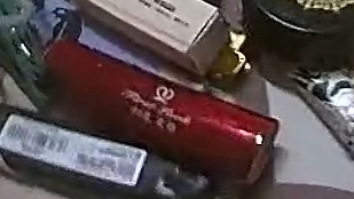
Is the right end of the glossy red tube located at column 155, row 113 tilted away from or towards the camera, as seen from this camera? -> towards the camera
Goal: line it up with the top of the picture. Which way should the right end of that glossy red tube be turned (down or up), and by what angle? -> turn it up by 26°
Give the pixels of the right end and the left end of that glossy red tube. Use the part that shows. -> column 272, row 166 and column 43, row 54
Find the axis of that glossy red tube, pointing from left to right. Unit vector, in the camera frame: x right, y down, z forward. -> x=0.83, y=0.40, z=-0.40
